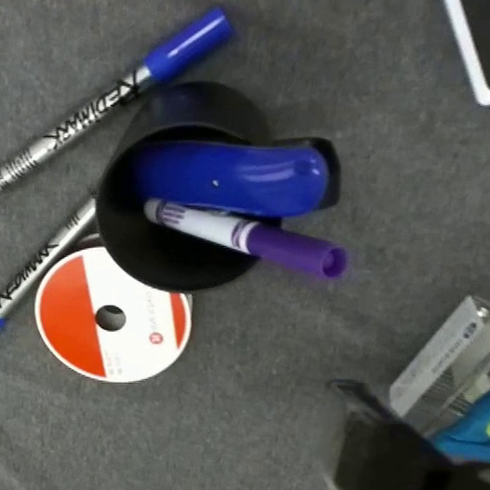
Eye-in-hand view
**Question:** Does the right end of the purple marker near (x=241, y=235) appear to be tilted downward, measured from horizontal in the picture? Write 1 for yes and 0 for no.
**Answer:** 1

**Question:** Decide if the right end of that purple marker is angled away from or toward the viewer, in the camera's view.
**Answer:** Toward the viewer

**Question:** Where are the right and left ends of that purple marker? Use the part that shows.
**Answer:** (x=346, y=266) and (x=144, y=207)

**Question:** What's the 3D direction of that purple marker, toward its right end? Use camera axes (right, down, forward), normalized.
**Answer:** x=0.62, y=0.21, z=-0.75

